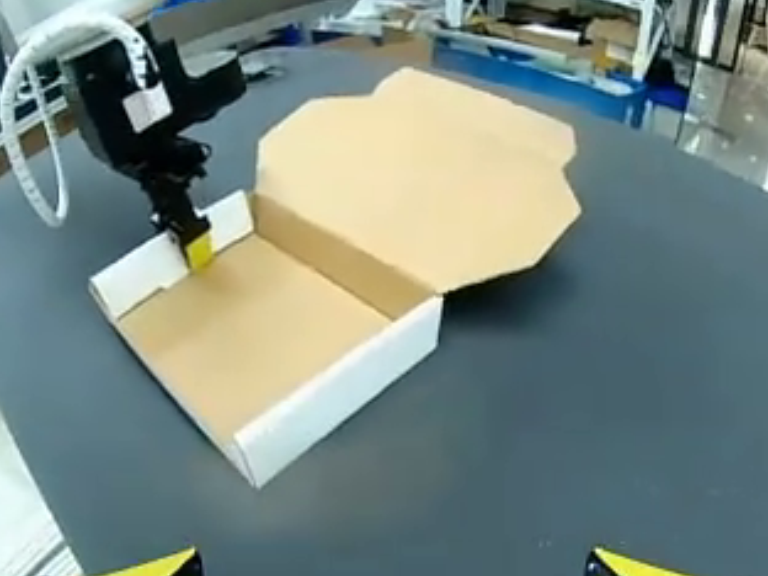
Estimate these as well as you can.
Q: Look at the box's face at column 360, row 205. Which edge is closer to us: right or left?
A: right
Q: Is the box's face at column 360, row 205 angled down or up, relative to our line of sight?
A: up
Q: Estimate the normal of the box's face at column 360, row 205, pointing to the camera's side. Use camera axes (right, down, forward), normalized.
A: (-0.24, -0.58, -0.78)
